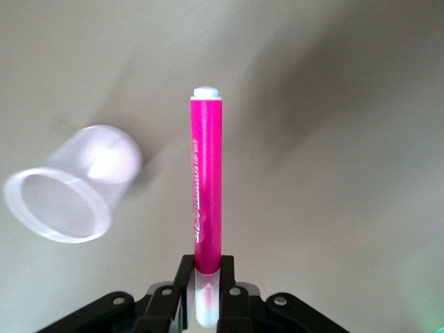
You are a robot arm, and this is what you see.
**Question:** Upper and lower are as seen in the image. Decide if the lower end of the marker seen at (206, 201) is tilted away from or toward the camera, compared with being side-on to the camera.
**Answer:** away from the camera

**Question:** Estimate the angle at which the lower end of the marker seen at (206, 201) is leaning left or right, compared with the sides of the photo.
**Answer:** right by 1 deg

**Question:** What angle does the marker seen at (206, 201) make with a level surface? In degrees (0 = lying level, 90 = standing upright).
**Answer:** 20 deg

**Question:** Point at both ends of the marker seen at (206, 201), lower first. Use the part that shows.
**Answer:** (208, 327) and (204, 87)

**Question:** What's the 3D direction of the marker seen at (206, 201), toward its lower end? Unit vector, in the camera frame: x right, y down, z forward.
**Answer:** [0.00, 0.97, 0.25]

